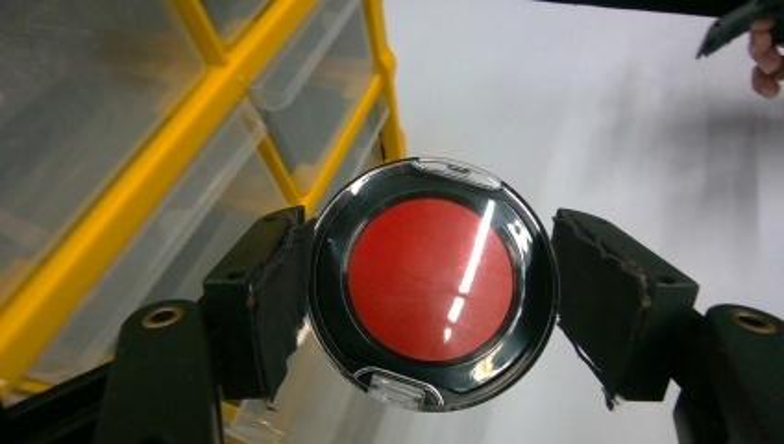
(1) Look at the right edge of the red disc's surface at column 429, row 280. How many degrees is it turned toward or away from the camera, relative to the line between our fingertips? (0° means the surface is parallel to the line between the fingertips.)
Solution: away from the camera by 2 degrees
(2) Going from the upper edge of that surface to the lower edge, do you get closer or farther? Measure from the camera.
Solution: closer
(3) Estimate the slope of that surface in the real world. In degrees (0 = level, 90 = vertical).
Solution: 12 degrees
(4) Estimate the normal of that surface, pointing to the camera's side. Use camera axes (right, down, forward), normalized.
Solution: [0.03, -0.39, -0.92]
